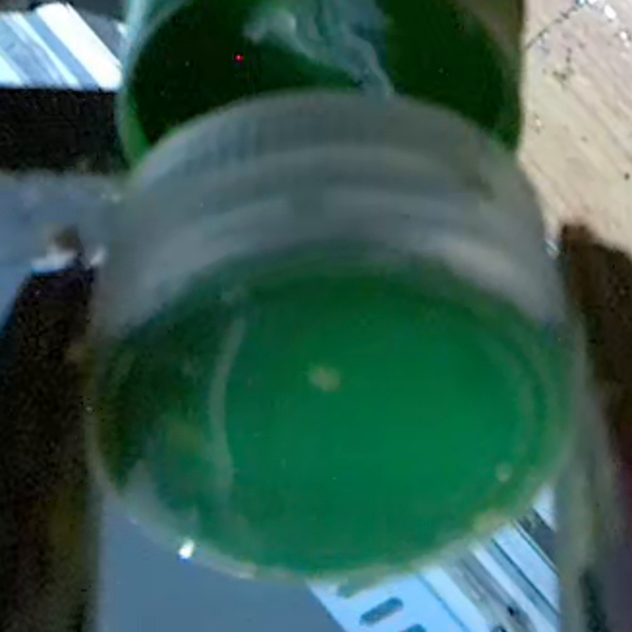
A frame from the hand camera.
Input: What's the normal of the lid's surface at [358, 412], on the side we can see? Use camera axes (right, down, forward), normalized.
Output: (0.00, 0.69, -0.73)
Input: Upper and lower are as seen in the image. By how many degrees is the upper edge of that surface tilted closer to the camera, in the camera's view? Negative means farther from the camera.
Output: 46
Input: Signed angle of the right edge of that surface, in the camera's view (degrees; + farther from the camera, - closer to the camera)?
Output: 2
